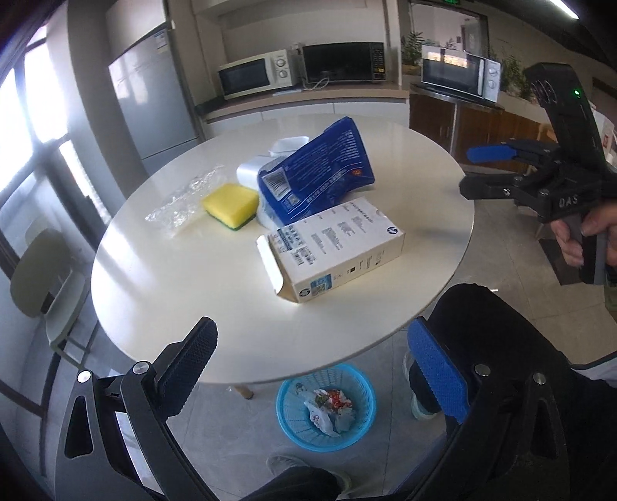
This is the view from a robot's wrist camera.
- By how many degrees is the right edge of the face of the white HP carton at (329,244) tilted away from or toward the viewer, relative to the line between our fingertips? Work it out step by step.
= Normal (right, down, forward): x=-0.13, y=-0.67, z=-0.73
Line between the fingertips: x=1.00, y=0.01, z=0.00
Result: 7° toward
